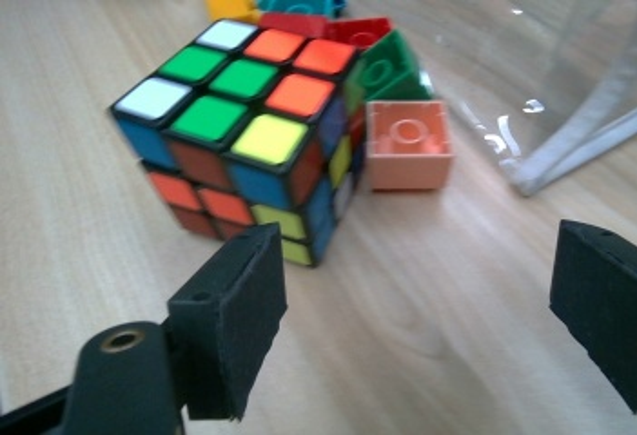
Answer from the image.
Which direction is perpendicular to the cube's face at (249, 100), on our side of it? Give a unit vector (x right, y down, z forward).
x=-0.10, y=-0.53, z=-0.84
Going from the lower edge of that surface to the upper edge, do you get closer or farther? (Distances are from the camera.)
Farther
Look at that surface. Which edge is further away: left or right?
Left
